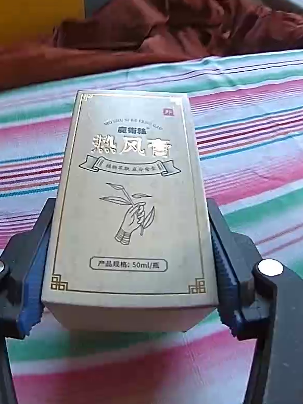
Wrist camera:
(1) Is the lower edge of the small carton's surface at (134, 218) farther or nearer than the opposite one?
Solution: nearer
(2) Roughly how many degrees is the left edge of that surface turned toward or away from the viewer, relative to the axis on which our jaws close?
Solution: toward the viewer by 2 deg
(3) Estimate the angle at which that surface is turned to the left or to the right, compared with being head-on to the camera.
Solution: to the right by 4 deg
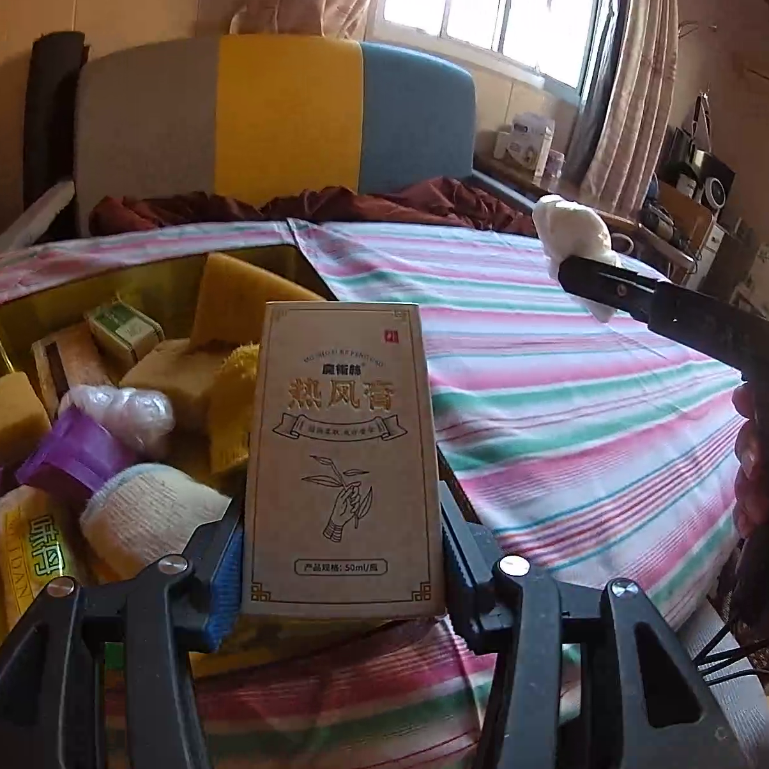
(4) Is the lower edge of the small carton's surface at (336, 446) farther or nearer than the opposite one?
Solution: nearer
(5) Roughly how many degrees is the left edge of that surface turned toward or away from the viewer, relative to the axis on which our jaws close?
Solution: 0 deg
